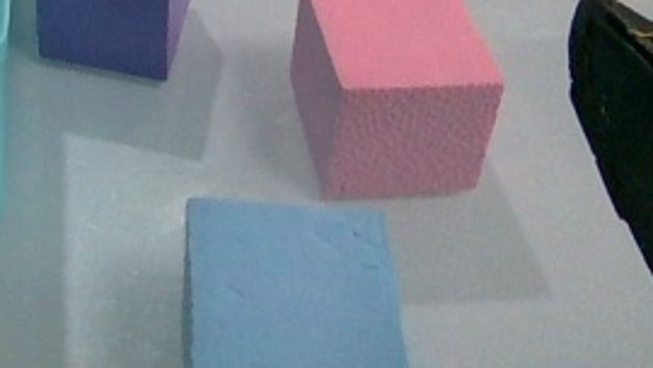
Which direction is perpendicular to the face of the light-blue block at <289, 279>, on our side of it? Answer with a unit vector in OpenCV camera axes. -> [0.12, -0.62, -0.78]
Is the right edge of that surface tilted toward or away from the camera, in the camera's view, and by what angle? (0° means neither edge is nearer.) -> 7° away
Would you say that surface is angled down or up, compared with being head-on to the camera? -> up
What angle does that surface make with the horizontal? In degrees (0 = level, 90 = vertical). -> 2°
